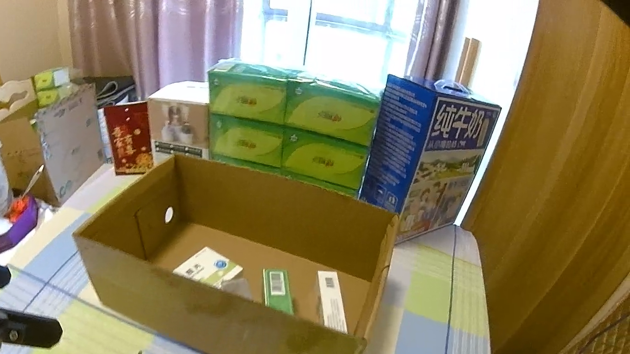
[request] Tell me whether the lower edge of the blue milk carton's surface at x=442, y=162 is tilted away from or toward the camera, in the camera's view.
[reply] away
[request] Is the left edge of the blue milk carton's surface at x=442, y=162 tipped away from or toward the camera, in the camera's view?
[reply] toward
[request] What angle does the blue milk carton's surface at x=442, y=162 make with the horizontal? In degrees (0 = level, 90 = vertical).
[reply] 89 degrees
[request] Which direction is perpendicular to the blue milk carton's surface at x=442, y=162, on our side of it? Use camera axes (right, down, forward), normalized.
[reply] x=0.58, y=0.46, z=-0.67
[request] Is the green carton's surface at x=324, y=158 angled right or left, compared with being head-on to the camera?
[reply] left
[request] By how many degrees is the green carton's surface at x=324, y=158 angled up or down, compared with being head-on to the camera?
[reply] 23 degrees down
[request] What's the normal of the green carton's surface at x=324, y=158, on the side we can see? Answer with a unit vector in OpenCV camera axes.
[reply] x=-0.25, y=0.43, z=-0.87
